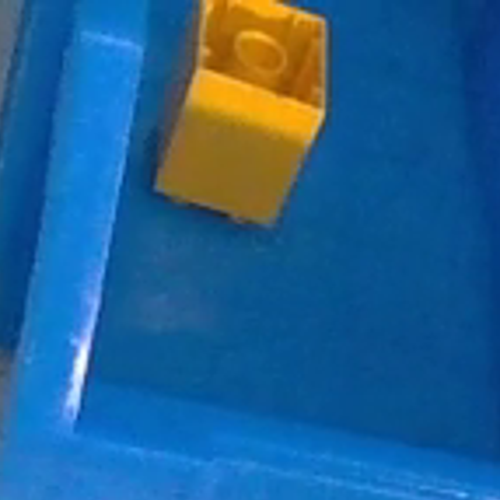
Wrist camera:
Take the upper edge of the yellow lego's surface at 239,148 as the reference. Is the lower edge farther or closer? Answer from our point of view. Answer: farther
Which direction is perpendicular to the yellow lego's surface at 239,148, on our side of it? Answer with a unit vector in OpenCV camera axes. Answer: (-0.03, 0.71, -0.71)
